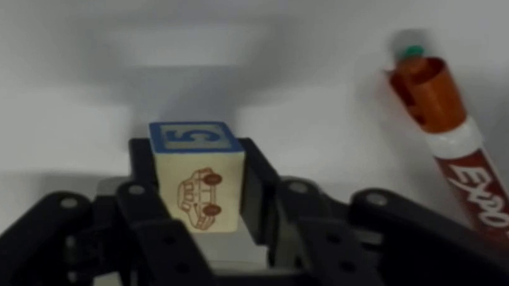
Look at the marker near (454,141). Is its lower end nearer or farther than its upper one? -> farther
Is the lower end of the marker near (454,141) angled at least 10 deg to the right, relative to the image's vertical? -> yes
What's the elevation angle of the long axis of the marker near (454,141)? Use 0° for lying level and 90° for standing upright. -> 3 deg
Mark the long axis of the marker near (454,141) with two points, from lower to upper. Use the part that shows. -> (502,248) and (411,46)
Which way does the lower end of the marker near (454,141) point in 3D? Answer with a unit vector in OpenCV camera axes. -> [0.43, 0.80, 0.43]
